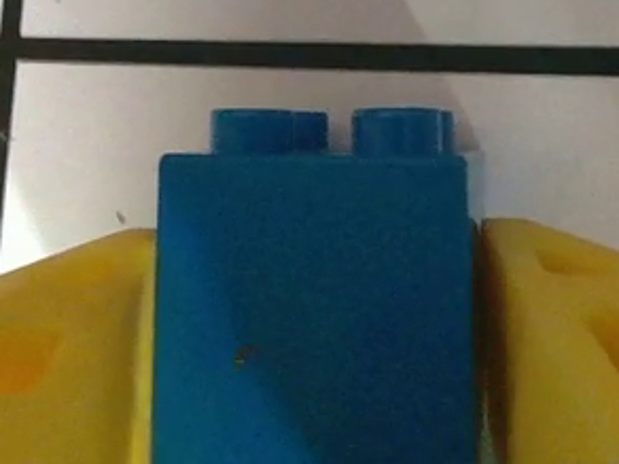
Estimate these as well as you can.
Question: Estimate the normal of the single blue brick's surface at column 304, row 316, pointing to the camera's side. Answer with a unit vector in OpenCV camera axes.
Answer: [-0.13, 0.08, -0.99]

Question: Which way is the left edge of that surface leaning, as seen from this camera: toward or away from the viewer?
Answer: Away.

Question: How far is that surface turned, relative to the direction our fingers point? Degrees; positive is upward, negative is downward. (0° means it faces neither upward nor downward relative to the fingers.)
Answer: 40

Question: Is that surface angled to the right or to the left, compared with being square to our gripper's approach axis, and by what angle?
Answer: 9 deg left.

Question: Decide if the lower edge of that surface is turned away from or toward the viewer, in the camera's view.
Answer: Away.

